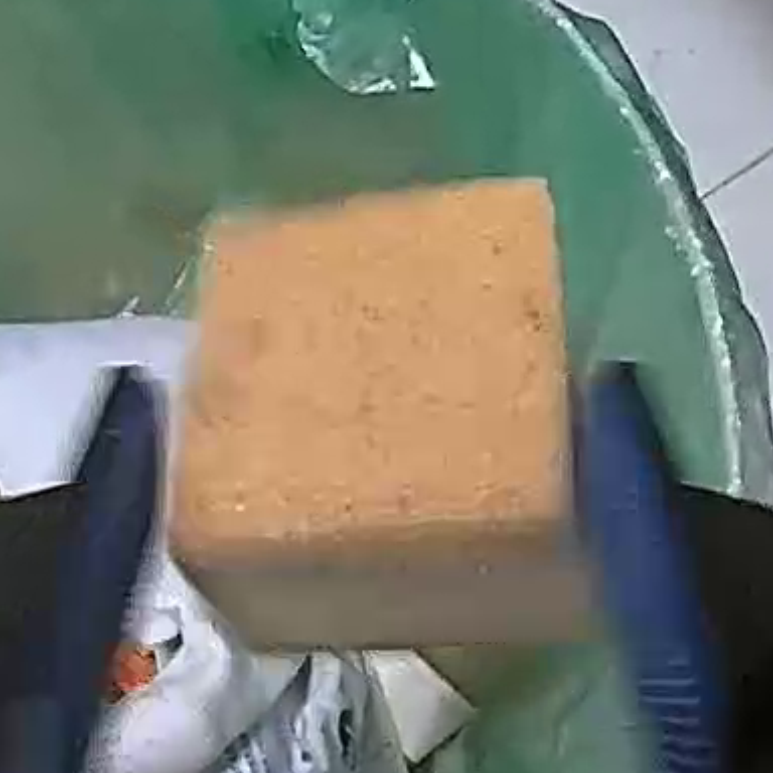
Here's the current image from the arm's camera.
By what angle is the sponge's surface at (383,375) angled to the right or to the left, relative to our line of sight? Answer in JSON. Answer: {"direction": "left", "degrees": 7}
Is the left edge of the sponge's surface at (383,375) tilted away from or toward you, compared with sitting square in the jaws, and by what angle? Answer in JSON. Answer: {"direction": "away", "degrees": 7}
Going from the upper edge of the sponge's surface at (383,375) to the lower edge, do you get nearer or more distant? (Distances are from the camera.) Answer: Nearer.
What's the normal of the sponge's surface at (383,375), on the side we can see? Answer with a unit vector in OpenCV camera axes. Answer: (-0.11, -0.46, -0.88)
